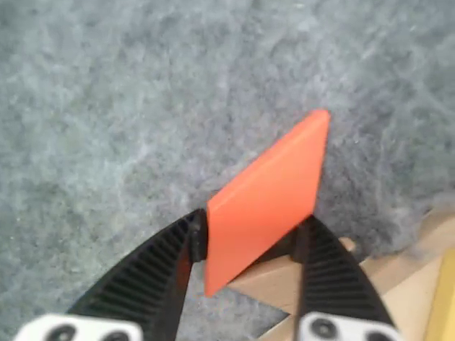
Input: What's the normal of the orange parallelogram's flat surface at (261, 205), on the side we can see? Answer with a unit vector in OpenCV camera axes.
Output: (0.09, 0.36, -0.93)
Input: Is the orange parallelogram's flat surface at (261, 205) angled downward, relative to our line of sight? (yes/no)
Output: Yes.
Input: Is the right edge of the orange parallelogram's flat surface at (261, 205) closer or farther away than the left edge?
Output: Farther away.
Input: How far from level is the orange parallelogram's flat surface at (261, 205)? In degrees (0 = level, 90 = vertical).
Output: 5°.
